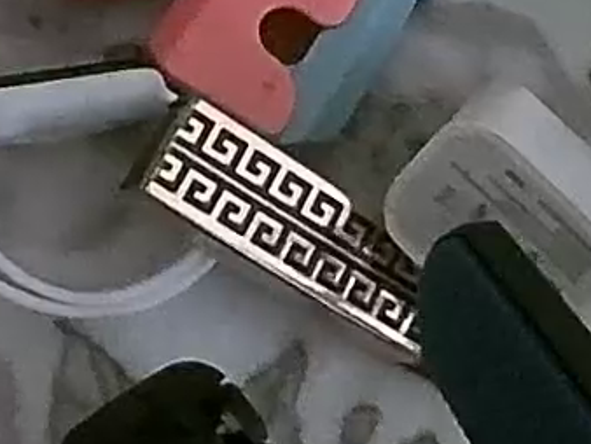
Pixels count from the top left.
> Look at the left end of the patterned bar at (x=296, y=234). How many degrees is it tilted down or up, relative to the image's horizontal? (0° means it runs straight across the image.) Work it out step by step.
Ends: left (x=155, y=131); right (x=436, y=335)
Result: 36° up
